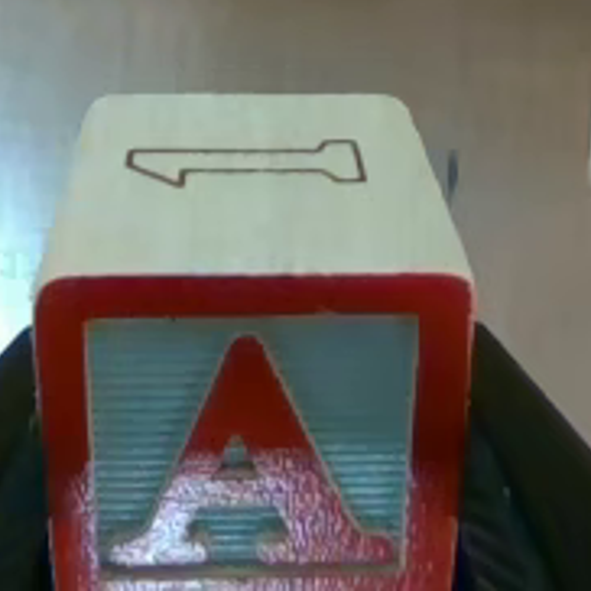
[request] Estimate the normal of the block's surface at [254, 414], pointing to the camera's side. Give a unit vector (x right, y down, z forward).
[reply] (0.07, 0.43, -0.90)
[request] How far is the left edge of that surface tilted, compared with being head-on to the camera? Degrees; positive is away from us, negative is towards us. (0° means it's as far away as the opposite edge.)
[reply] -2
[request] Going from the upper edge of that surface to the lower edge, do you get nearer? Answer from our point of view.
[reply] no
